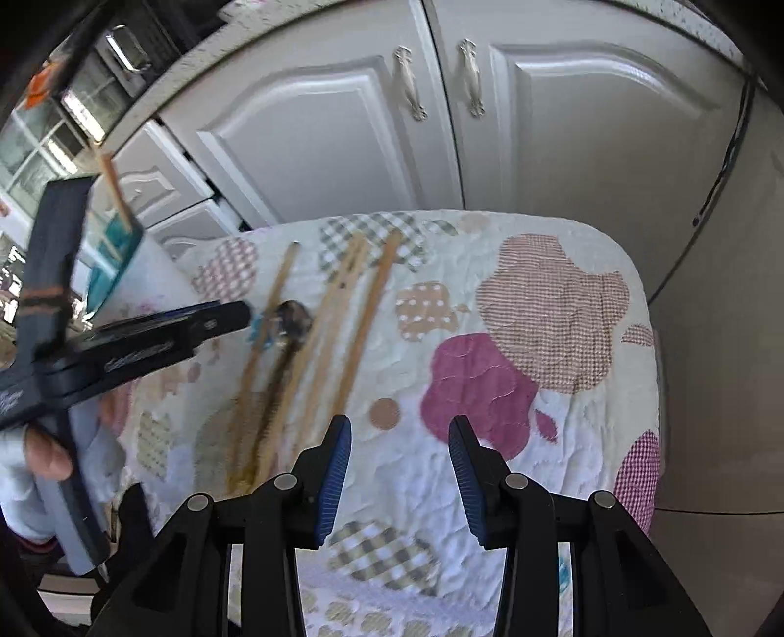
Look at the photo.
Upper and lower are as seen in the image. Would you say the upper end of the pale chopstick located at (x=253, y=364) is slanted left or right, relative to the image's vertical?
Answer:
Right
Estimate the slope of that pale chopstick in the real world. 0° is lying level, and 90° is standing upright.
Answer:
0°
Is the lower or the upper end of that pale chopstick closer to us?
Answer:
The lower end
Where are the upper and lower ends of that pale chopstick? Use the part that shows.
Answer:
(x=295, y=241) and (x=227, y=492)
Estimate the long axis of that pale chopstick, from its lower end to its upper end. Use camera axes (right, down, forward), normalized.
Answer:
(0.13, -0.88, 0.46)
